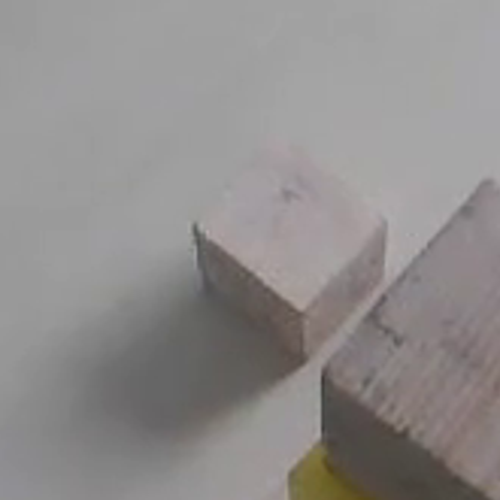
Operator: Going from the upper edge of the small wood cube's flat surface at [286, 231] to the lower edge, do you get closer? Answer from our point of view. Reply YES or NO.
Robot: YES
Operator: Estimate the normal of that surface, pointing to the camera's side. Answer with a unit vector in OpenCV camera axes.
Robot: [-0.05, -0.43, -0.90]
